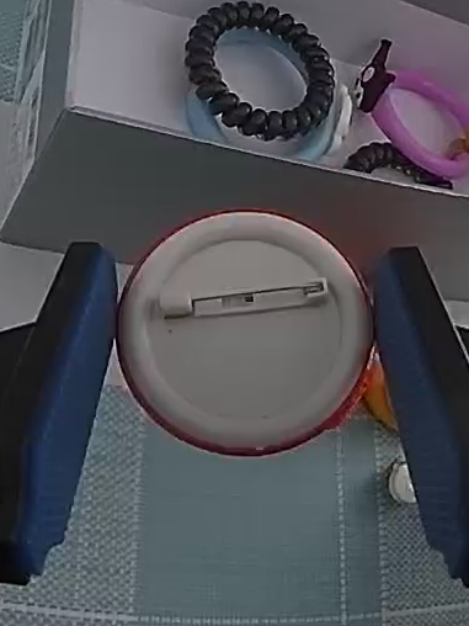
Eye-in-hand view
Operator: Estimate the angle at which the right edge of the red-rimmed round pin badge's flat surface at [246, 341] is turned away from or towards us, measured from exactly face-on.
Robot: 0°
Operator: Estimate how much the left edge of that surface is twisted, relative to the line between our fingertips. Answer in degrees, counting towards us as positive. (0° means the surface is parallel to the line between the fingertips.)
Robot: -2
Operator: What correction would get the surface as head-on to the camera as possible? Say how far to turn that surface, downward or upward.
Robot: turn it down by 14°
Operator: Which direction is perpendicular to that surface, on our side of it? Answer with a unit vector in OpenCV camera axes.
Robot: [-0.02, -0.27, -0.96]
